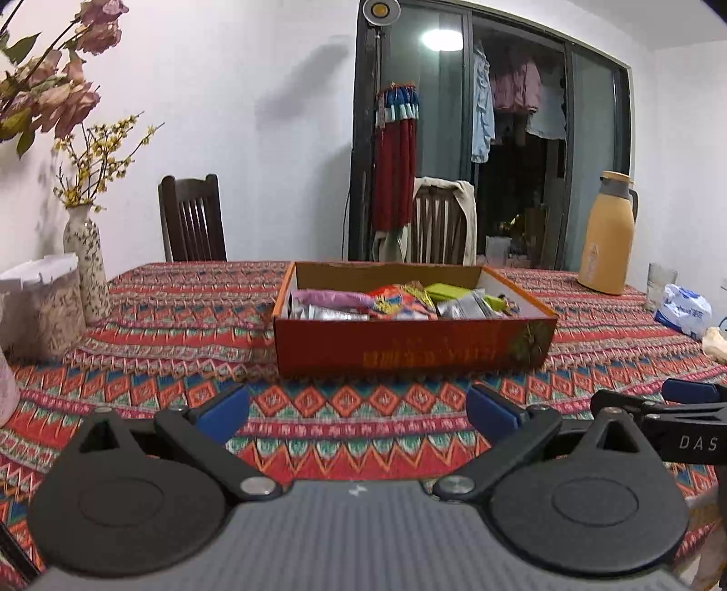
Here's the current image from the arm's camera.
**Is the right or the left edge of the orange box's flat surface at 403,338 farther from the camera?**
right

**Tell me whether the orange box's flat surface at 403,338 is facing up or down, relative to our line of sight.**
down

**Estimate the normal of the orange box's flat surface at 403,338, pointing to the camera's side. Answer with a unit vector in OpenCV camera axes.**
[0.11, 0.41, -0.90]

